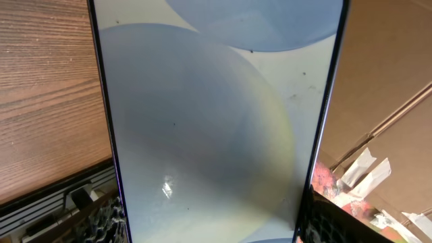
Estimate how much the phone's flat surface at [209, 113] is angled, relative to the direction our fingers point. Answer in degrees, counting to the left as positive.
-1
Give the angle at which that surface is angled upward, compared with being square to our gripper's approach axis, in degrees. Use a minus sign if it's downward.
5
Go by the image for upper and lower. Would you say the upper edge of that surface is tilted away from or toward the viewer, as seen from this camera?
Toward
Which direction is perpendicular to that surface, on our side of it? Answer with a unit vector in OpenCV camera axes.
(0.01, 0.36, -0.93)
